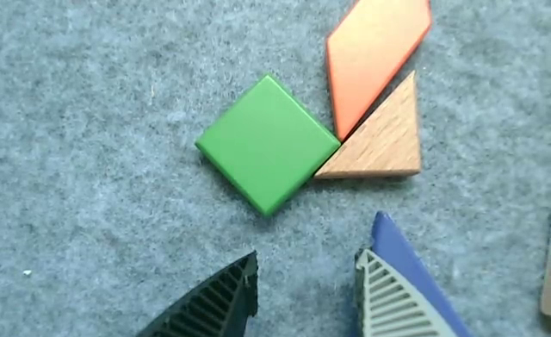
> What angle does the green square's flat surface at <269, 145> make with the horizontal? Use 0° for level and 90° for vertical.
1°
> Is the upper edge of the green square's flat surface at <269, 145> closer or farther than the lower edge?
farther
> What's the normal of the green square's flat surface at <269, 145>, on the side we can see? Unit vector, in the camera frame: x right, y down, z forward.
[-0.04, -0.20, -0.98]
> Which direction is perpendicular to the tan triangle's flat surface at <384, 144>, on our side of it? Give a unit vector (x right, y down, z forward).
[-0.02, -0.20, -0.98]
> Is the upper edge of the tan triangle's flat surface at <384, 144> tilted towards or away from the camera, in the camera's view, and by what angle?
away by 15°
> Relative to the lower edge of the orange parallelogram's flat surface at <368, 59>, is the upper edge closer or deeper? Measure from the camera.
deeper
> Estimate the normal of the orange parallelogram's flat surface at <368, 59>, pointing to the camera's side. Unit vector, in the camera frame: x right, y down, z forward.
[-0.06, -0.16, -0.99]
